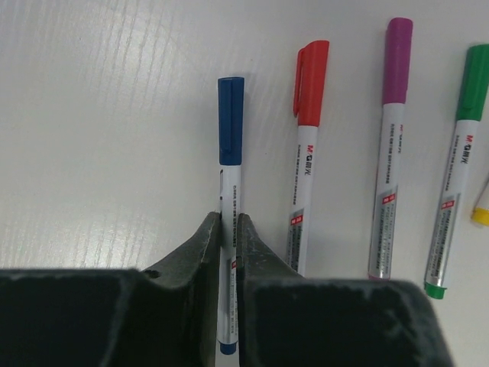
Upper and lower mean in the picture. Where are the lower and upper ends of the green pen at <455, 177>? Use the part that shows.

<431, 297> and <483, 44>

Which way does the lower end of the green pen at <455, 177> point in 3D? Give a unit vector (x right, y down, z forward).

(-0.13, 0.99, 0.09)

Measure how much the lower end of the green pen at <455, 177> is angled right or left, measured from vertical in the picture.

12° left.

